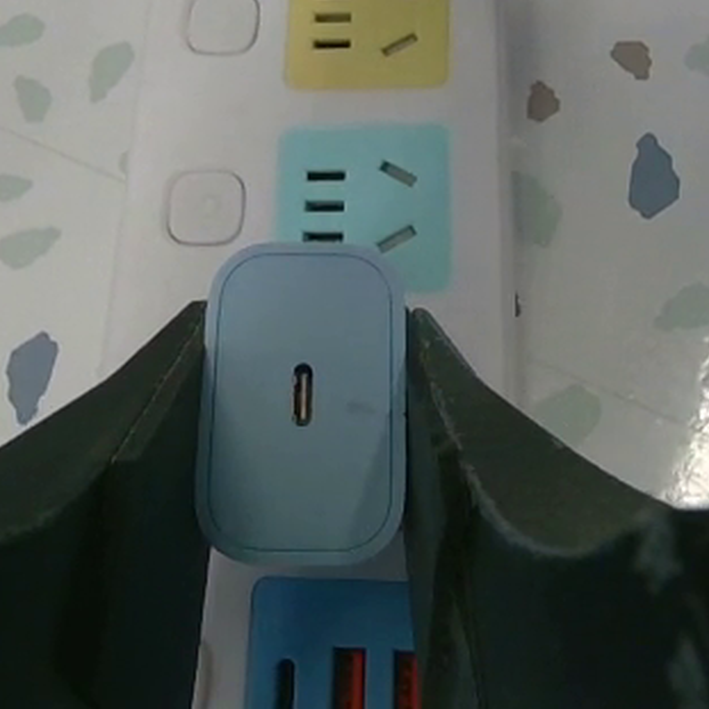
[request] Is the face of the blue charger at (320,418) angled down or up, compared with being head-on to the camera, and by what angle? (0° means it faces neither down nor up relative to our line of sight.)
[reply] Up by 6°
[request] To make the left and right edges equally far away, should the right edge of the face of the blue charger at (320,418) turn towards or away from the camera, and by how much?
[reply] Turn it away from the camera by 5°
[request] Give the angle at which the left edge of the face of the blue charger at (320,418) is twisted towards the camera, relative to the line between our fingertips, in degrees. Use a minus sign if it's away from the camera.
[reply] -4
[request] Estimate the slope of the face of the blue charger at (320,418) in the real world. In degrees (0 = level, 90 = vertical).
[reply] 3°
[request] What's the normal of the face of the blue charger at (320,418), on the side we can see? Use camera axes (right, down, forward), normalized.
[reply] x=-0.05, y=-0.17, z=-0.98
